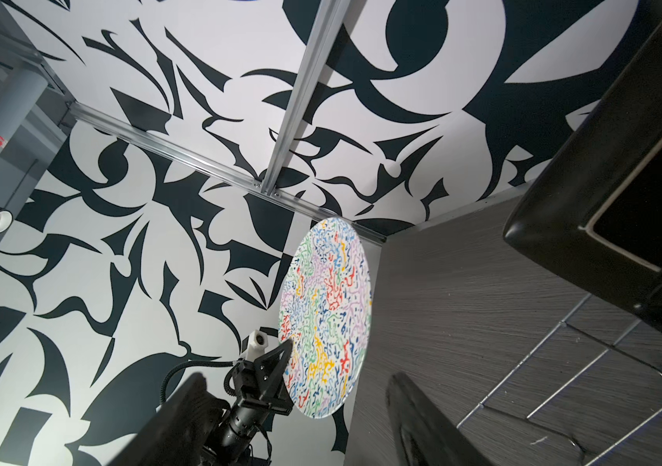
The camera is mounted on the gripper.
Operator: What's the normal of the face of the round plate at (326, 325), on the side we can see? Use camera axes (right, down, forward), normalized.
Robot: [-0.85, -0.23, -0.47]
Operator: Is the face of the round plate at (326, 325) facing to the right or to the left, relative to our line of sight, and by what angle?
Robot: 59 deg left
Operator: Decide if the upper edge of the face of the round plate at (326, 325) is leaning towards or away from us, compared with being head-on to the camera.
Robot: away
